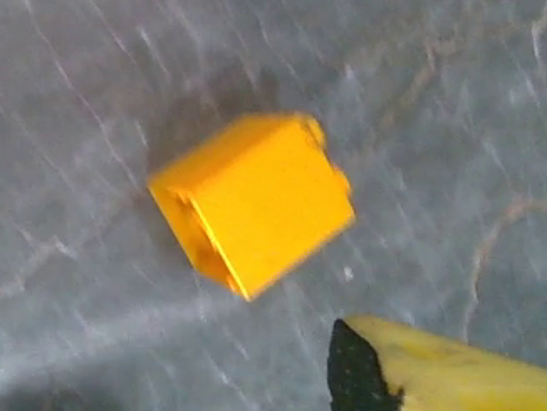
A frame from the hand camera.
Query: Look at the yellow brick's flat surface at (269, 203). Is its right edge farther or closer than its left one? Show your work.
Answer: Normal (right, down, forward): x=0.50, y=0.10, z=-0.86
Result: Farther
